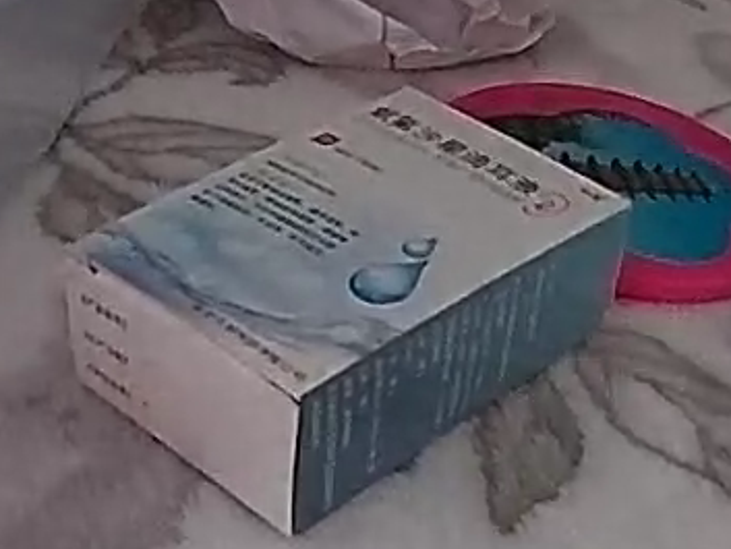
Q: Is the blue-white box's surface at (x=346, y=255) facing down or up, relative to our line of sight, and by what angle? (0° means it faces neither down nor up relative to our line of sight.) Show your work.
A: Normal (right, down, forward): x=0.09, y=-0.80, z=-0.59
Result: up by 54 degrees
